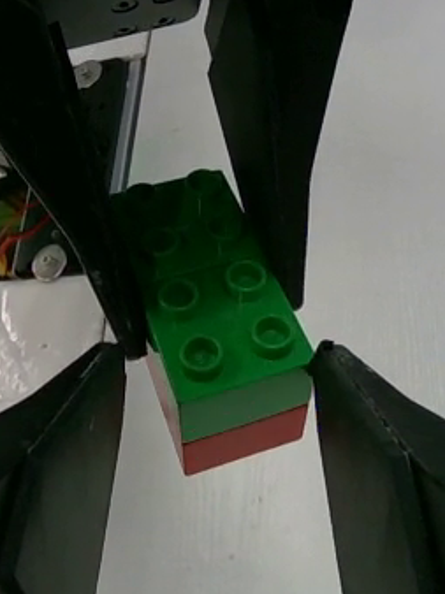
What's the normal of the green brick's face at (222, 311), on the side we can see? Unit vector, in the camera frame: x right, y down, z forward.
(0.02, -0.57, -0.82)
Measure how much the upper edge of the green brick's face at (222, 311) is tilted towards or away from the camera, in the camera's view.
Away by 34°
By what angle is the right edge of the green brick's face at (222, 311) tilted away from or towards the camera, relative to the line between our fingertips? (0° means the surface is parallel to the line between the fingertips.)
Away by 2°
